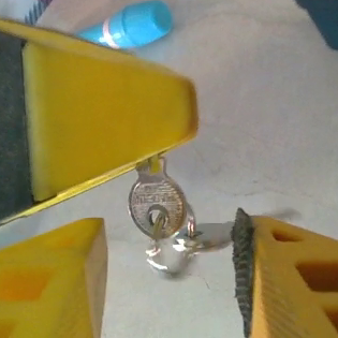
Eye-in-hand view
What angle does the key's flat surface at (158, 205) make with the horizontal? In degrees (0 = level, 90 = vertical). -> 39°
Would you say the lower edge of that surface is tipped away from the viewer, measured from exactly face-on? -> Yes
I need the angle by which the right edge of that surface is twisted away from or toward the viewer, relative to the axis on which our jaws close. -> 14° toward the viewer
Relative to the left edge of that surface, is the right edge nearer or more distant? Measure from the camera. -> Nearer
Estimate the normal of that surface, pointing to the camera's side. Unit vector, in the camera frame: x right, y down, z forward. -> [-0.24, 0.26, -0.94]
